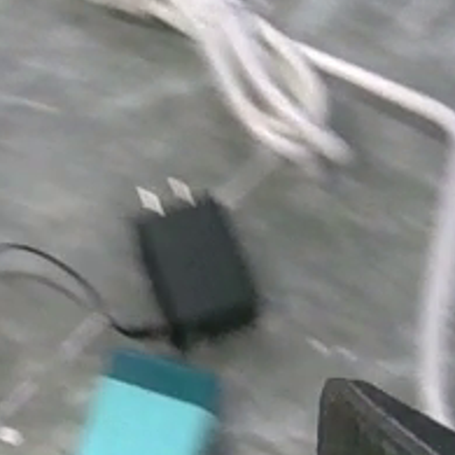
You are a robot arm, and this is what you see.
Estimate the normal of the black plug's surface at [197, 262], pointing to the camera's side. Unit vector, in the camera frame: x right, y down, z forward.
x=0.02, y=-0.47, z=-0.88
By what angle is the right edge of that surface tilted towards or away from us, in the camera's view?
0°
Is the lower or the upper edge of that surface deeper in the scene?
upper
